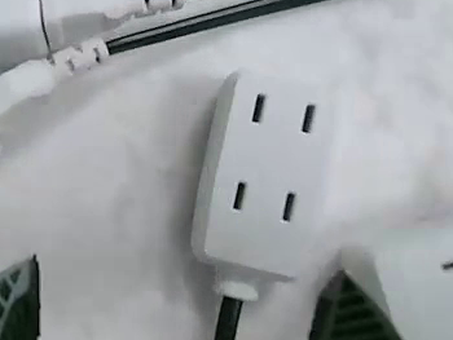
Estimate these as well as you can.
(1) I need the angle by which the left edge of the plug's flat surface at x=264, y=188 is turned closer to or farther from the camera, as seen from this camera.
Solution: 12 degrees closer
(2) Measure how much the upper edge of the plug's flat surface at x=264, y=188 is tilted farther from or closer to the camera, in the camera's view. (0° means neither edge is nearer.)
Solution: 0 degrees
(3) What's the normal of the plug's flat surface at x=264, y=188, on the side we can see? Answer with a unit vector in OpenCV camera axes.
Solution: [0.15, -0.03, -0.99]
